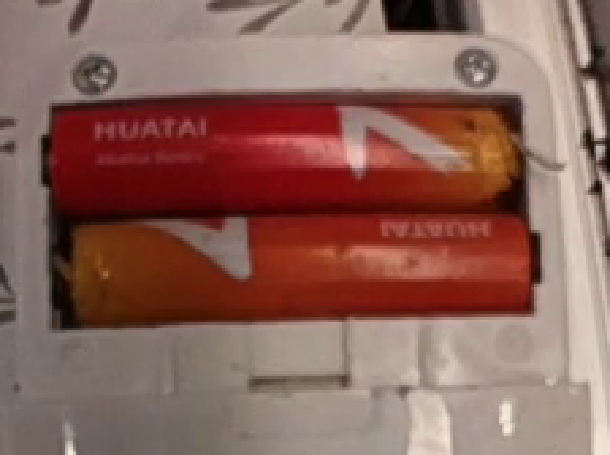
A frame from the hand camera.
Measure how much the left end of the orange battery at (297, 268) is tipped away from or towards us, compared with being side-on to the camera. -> 3 degrees towards us
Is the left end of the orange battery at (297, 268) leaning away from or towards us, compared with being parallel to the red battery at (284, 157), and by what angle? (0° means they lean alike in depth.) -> 1 degree away from us
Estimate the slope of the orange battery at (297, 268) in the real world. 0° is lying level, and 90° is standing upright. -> 7 degrees
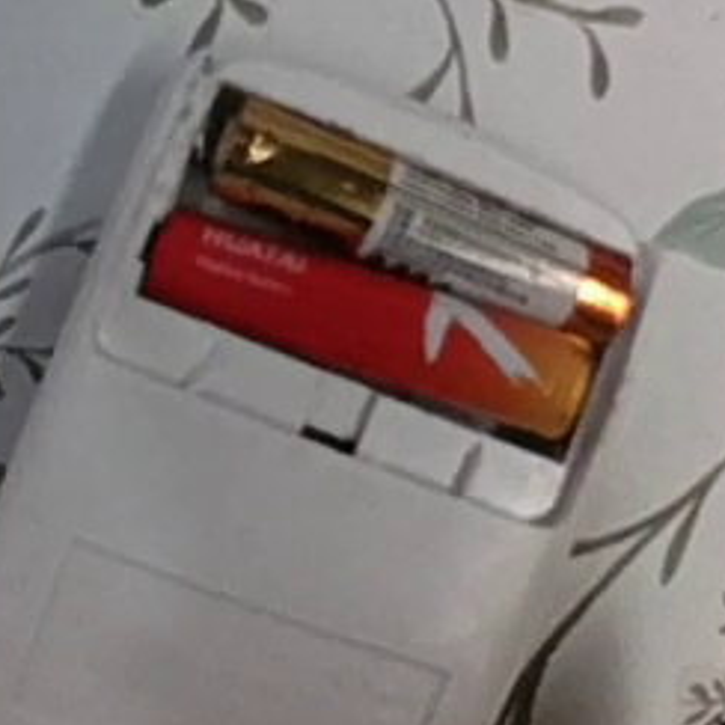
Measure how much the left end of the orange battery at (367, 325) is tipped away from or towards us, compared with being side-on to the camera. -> 8 degrees towards us
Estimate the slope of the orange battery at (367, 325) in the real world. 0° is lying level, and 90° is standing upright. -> 1 degree
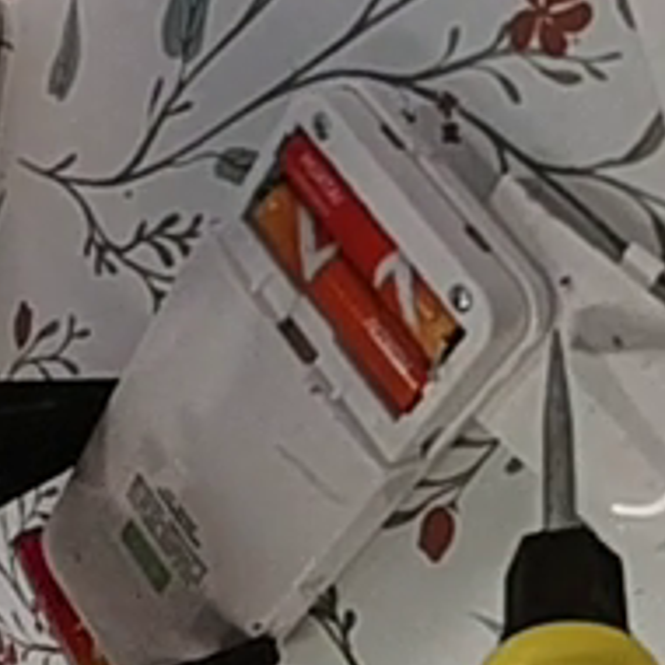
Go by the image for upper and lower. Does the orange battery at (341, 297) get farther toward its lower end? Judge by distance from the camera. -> no
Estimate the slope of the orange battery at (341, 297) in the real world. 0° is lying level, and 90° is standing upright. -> 4 degrees
